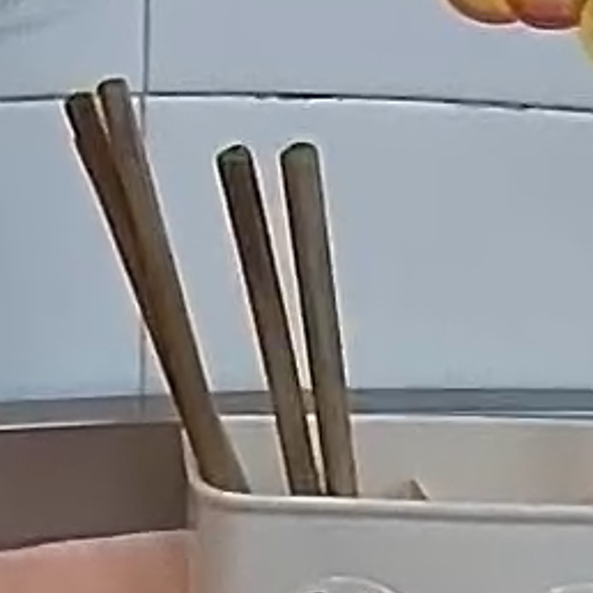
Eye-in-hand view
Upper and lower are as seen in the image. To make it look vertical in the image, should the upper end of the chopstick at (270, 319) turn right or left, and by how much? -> Turn it right by 12°.
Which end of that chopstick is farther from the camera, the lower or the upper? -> The lower end.
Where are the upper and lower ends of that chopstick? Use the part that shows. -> (232, 145) and (307, 495)
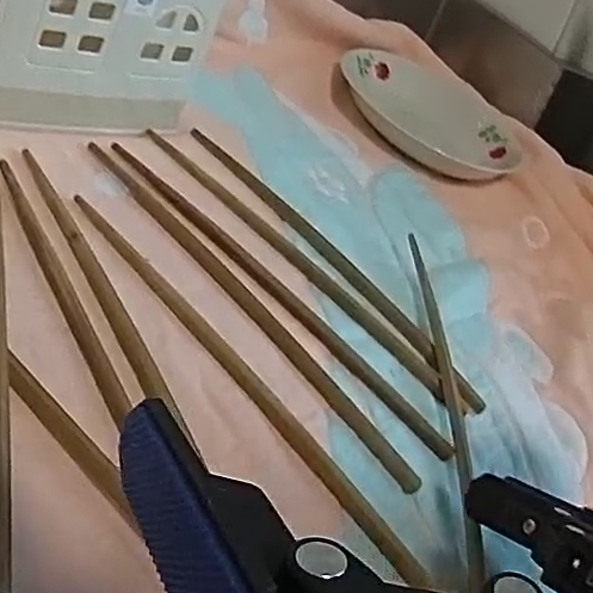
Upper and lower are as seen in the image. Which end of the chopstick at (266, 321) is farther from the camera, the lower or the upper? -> The upper end.
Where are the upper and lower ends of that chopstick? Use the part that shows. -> (103, 157) and (417, 491)
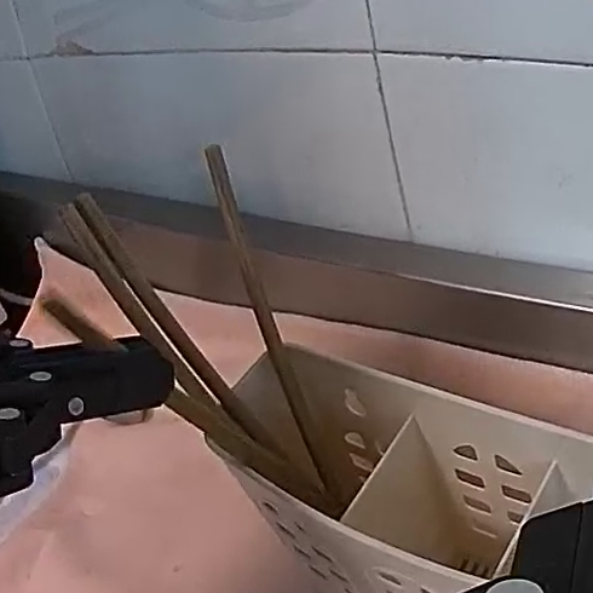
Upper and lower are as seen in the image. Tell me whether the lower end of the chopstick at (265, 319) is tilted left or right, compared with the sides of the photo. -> Right.
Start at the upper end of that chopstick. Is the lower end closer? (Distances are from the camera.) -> No.
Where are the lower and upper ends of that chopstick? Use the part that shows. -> (335, 490) and (210, 144)
